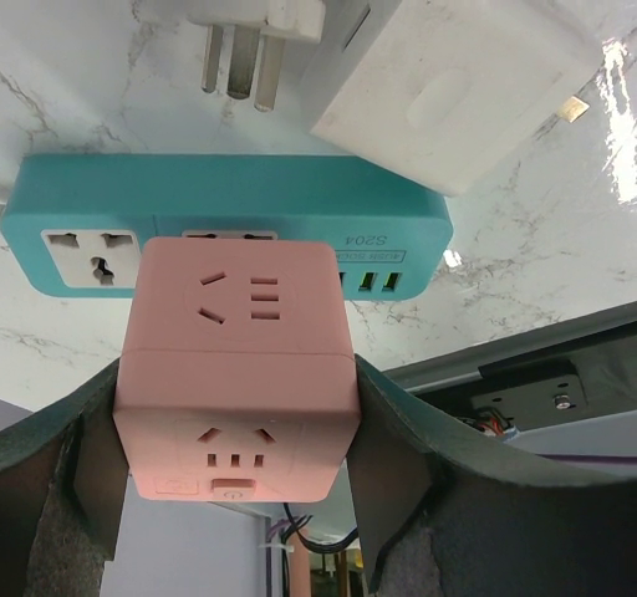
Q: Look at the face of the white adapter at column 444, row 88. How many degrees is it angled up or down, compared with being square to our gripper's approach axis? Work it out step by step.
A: Normal (right, down, forward): [0.08, 0.81, -0.58]
Fingers: [-0.10, -0.77, 0.63]
Result: 4 degrees down
